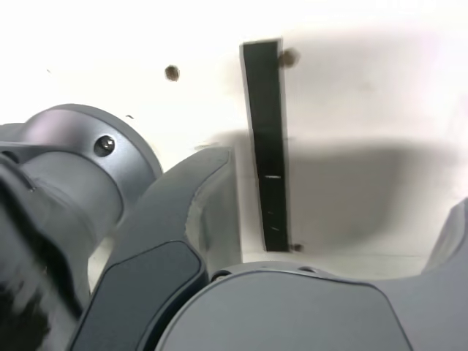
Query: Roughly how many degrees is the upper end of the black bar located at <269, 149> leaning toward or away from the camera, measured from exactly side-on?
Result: toward by 30 deg
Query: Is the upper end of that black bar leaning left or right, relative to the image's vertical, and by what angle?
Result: left by 5 deg
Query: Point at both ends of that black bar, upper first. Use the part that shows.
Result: <259, 41> and <277, 251>
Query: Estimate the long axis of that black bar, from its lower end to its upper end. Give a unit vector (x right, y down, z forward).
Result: x=-0.14, y=-0.85, z=-0.51
